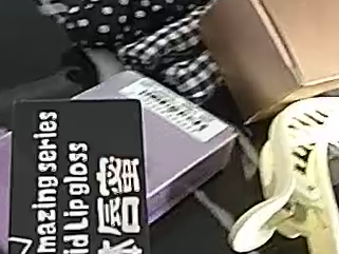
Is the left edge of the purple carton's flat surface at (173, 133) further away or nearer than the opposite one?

nearer

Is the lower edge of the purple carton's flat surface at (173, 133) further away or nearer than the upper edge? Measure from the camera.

nearer

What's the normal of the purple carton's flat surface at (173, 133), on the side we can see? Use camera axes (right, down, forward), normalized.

x=0.15, y=-0.76, z=-0.64

